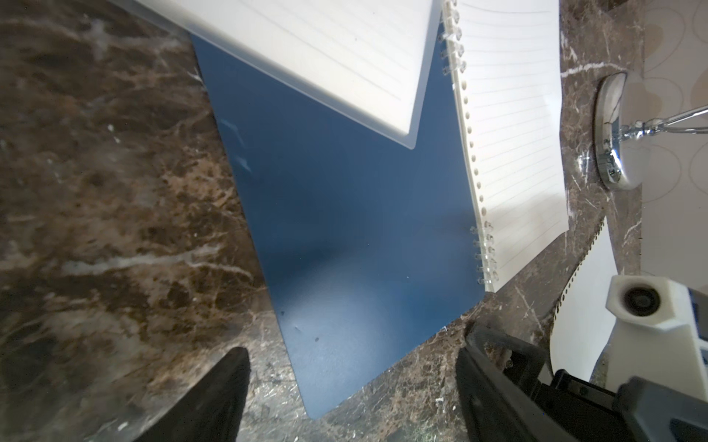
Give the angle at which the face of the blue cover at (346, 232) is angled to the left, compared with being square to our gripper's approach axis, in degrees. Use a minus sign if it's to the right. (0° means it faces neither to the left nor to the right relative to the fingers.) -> -32
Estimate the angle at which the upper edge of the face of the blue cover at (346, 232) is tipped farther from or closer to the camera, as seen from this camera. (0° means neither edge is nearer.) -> closer by 5 deg
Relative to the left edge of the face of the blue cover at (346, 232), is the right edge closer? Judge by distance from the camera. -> no
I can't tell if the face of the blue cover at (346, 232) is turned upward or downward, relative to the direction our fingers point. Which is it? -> up
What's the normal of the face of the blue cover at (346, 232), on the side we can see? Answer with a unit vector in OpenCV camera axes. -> (0.50, 0.04, -0.87)
